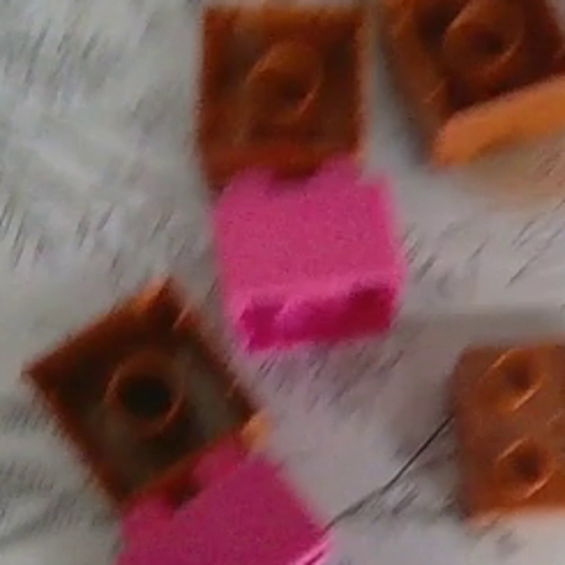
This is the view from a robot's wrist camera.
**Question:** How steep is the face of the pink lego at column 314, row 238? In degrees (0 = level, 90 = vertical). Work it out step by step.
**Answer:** Normal (right, down, forward): x=-0.04, y=-0.39, z=-0.92
Up: x=-0.04, y=-0.37, z=-0.93
Result: 1°.

